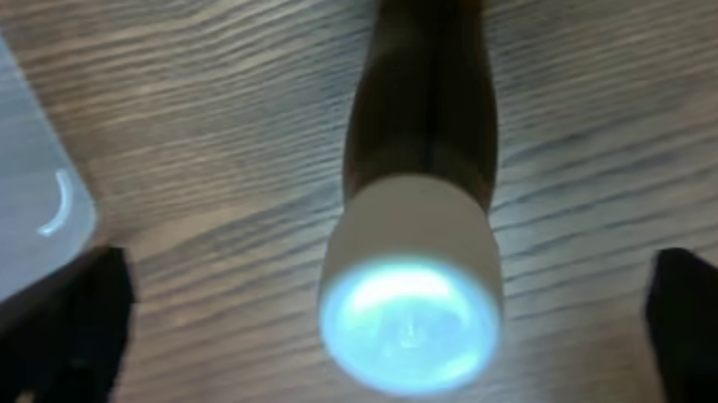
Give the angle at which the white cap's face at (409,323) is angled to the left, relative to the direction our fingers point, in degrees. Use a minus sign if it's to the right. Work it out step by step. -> Normal (right, down, forward): [-0.11, 0.56, -0.82]
Fingers: [0.04, -0.61, 0.79]
Result: 4
